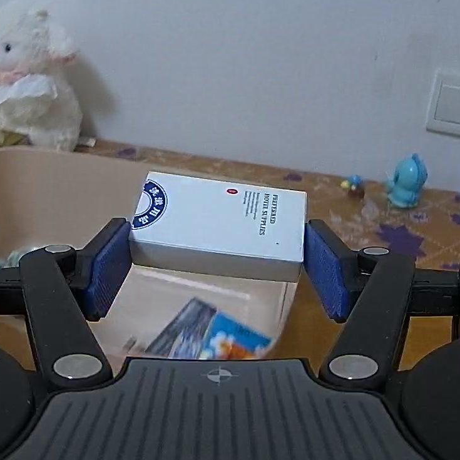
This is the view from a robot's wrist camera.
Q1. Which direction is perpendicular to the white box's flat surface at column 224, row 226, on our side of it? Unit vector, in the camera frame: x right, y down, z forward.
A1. (0.06, -0.55, -0.83)

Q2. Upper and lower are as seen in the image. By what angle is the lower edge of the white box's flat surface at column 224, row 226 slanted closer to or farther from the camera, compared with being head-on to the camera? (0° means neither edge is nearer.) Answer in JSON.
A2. {"direction": "closer", "degrees": 34}

